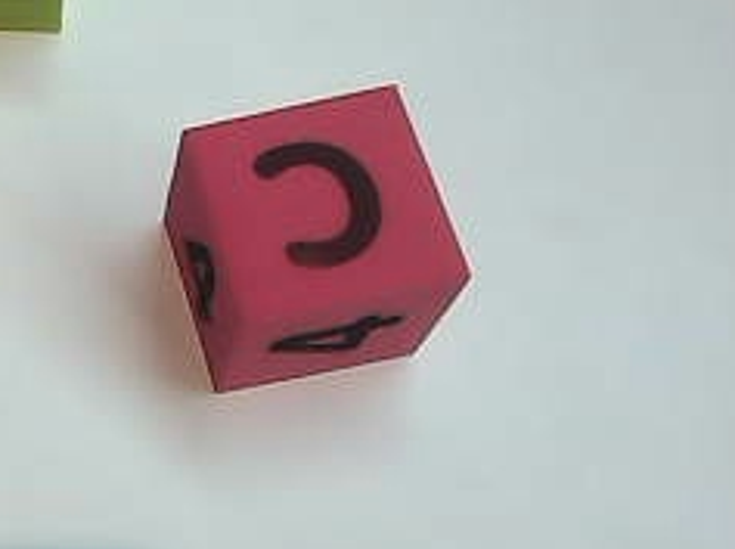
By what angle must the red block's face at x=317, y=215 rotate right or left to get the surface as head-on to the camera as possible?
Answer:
Turn it left by 11°
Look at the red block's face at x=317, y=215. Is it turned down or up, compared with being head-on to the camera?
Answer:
Up
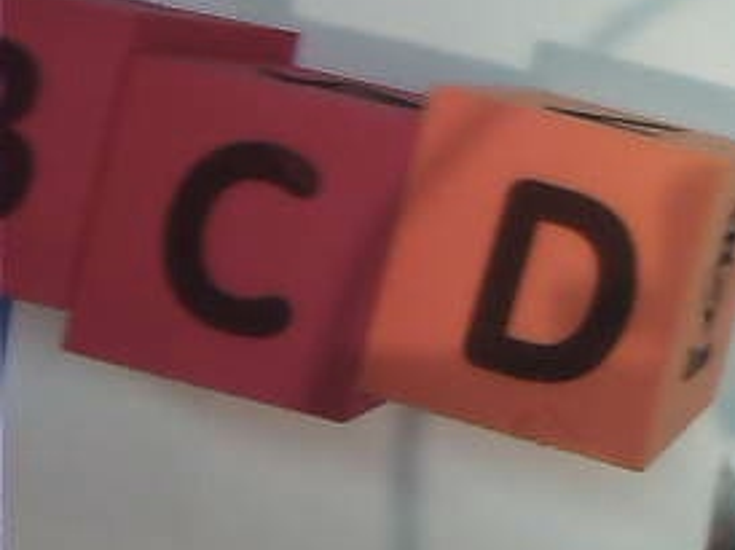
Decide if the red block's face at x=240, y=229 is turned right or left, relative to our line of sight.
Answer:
Left
